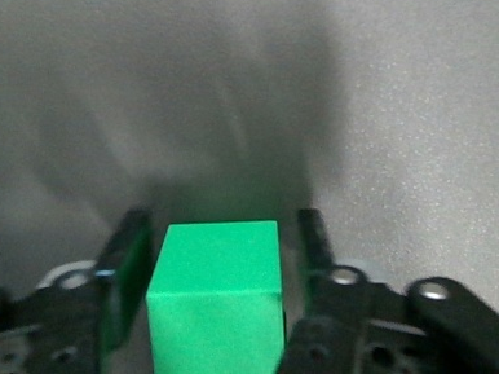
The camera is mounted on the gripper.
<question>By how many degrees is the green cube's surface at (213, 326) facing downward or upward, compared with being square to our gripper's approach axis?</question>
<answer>3° down</answer>
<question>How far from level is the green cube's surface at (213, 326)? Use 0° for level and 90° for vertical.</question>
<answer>6°</answer>
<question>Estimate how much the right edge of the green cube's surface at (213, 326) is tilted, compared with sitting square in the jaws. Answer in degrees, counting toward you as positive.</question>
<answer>-2</answer>
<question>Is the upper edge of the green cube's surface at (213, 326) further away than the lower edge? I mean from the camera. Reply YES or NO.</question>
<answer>NO</answer>
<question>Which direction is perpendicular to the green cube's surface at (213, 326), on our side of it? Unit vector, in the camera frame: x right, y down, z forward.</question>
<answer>(0.02, 0.36, -0.93)</answer>
